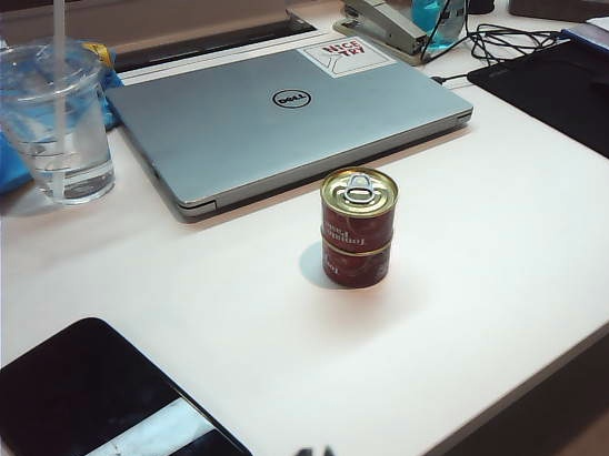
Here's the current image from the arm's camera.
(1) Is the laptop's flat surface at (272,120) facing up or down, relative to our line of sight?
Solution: up
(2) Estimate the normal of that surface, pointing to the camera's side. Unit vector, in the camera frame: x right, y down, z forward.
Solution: (-0.04, -0.75, -0.66)
